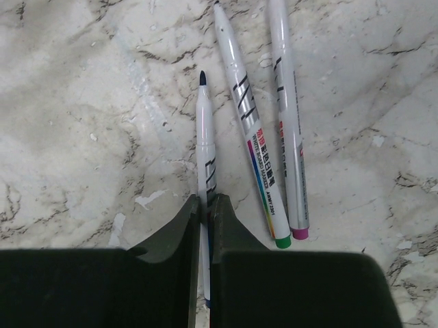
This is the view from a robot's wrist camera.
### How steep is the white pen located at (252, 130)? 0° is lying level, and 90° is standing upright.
2°.

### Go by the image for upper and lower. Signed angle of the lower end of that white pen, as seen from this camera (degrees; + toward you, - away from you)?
-7

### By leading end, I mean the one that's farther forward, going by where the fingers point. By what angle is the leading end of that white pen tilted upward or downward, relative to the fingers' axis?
52° up.

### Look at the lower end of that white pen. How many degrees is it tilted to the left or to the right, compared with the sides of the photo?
16° right.

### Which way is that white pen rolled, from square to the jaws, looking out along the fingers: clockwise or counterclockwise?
CCW.

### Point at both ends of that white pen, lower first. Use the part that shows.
(285, 248) and (216, 1)

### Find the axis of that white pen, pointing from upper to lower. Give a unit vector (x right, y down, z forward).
[0.29, 0.94, 0.18]

